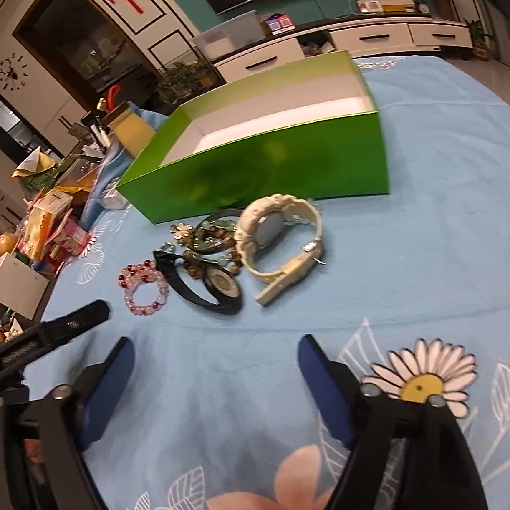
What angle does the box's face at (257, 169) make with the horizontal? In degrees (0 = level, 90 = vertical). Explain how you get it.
Normal (right, down, forward): (-0.22, 0.84, -0.50)
Up: (-0.39, -0.55, -0.74)
Result: 90 degrees
